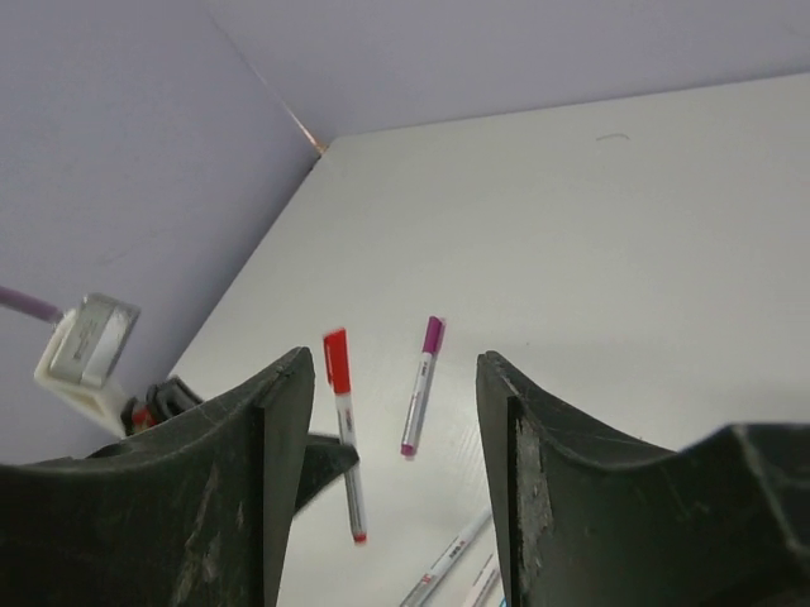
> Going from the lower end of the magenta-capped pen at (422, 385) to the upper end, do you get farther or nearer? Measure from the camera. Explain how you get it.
Ends: upper (437, 317); lower (406, 457)
Axis, lower to upper (right, down, forward): x=0.22, y=-0.83, z=0.52
Result: farther
